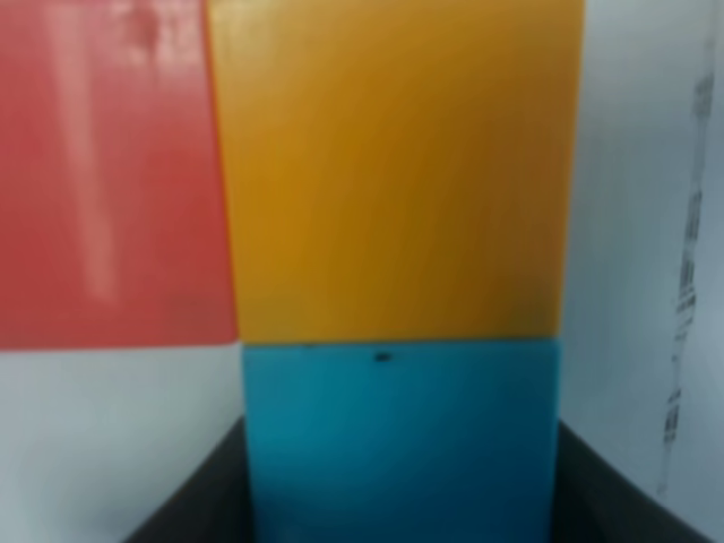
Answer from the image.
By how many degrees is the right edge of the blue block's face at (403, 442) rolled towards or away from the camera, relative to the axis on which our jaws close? towards by 2 degrees
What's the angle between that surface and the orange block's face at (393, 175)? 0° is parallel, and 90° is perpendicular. 2 degrees
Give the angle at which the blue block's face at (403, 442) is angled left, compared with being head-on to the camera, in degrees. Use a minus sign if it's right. -4
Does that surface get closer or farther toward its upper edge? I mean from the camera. closer
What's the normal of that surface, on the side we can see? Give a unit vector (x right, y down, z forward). x=0.00, y=0.29, z=-0.96
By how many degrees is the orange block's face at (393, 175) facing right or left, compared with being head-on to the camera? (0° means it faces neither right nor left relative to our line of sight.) right by 4 degrees
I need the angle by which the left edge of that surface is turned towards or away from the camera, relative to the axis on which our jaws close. away by 1 degree
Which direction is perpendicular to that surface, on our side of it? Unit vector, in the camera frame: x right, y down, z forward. x=0.02, y=0.27, z=-0.96
